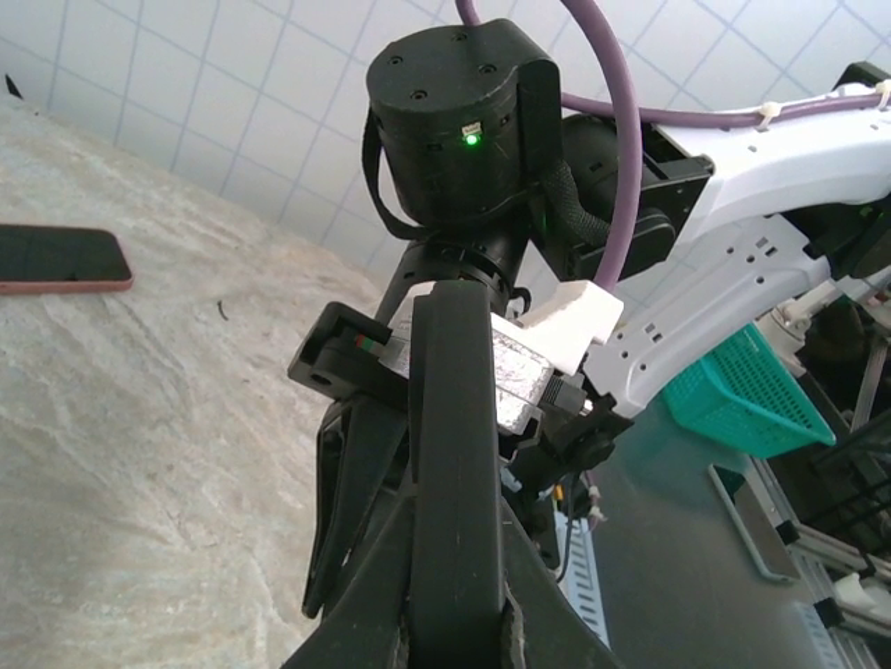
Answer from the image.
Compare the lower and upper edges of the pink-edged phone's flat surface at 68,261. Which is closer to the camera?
the lower edge

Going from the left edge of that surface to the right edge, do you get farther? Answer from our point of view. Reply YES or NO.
YES

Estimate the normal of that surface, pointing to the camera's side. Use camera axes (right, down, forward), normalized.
[0.51, -0.67, -0.54]

